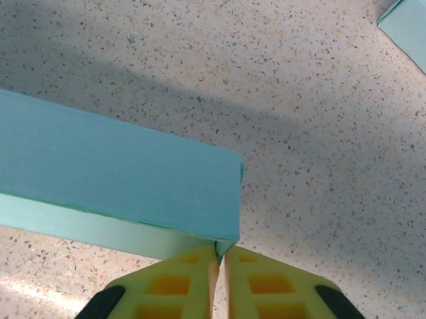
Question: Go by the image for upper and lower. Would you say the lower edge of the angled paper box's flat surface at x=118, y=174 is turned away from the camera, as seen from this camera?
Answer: No

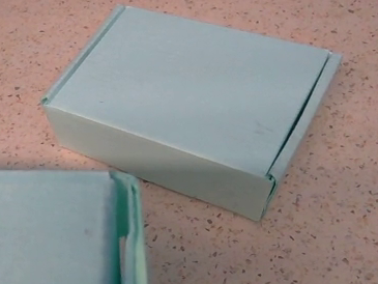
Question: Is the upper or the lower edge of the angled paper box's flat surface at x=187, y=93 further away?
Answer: Upper

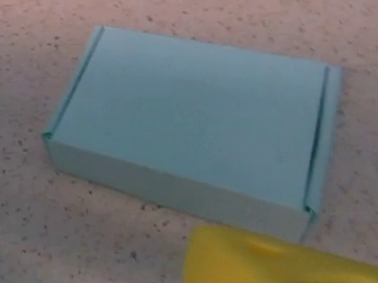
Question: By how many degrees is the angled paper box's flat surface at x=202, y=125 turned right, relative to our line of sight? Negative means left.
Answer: 2

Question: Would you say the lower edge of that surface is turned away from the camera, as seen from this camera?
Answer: No

